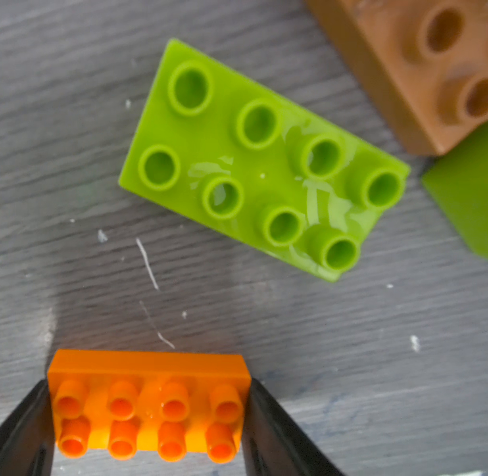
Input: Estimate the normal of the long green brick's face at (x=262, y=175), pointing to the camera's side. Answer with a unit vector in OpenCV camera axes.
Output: [0.26, 0.30, -0.92]
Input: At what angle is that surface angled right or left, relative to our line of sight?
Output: 19° right.
